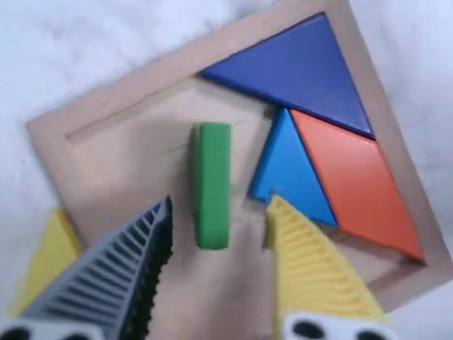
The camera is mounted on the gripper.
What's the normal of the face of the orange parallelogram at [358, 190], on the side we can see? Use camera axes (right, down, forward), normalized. x=0.16, y=0.12, z=-0.98
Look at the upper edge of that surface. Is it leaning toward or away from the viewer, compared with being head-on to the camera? Toward the viewer.
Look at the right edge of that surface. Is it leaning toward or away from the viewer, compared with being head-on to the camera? Away from the viewer.
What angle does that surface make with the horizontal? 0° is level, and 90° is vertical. 1°.
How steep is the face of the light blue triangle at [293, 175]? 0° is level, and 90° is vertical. 1°.
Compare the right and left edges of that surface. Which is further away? The right edge.
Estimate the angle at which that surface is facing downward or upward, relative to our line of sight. Downward by 8°.
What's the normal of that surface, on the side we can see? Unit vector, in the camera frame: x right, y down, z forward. x=0.12, y=0.12, z=-0.99
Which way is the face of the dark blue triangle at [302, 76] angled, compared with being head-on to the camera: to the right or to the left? To the right.
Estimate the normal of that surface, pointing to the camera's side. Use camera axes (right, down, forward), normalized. x=0.15, y=0.10, z=-0.98
